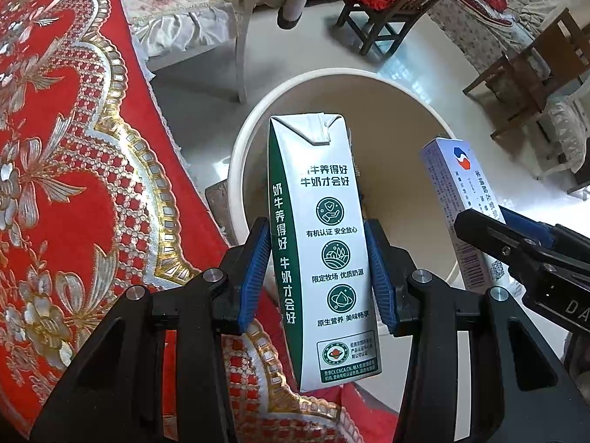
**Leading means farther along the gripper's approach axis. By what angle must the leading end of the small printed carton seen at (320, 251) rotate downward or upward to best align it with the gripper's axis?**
Turn it downward by 53 deg.

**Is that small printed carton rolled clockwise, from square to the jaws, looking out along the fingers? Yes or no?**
No.

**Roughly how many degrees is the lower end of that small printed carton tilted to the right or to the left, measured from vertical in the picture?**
To the right by 7 deg.

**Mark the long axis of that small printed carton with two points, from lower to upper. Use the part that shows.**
(339, 387) and (303, 112)

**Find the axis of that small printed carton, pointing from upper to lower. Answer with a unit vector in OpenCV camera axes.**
(0.10, 0.98, -0.17)

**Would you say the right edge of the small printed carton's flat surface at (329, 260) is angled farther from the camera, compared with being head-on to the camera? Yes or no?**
Yes.

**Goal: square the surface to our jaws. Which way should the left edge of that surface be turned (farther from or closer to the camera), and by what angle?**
Turn it farther from the camera by 11 deg.

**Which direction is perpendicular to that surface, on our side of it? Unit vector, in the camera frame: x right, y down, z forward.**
(0.13, -0.18, -0.98)

